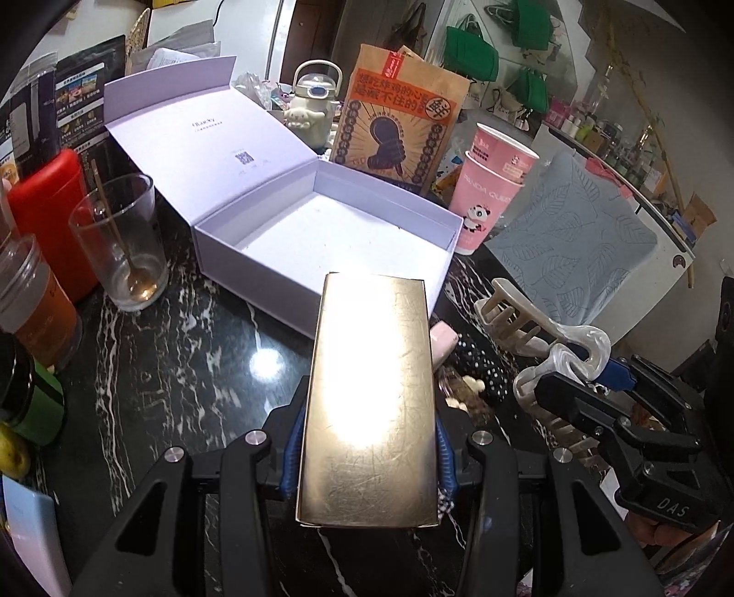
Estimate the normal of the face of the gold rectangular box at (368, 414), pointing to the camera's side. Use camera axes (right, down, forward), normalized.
x=0.06, y=-0.58, z=-0.81
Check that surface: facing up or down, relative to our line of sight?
Up.
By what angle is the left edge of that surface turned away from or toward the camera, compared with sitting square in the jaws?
2 degrees toward.
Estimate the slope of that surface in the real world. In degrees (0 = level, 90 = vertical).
11 degrees.
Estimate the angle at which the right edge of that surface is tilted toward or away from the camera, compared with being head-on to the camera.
4 degrees away.
